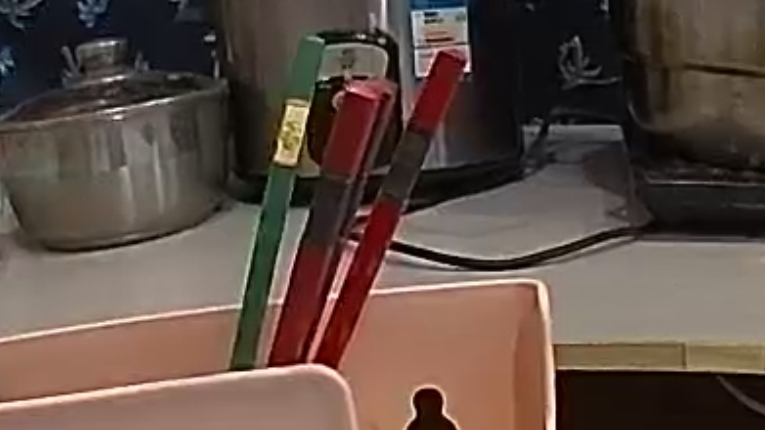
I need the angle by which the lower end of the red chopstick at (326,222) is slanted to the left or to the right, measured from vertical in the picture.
To the left by 16 degrees.
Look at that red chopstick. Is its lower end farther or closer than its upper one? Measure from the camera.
Farther.
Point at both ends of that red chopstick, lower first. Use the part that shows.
(285,368) and (369,78)
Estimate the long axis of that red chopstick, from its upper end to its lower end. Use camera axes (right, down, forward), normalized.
x=-0.24, y=0.77, z=0.59
